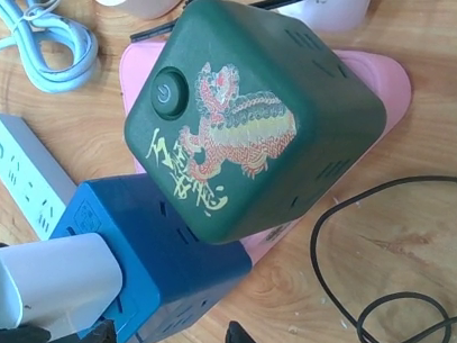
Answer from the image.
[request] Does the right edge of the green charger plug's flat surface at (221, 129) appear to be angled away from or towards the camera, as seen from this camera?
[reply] towards
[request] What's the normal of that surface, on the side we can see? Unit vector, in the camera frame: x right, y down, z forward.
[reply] [-0.60, 0.09, -0.80]
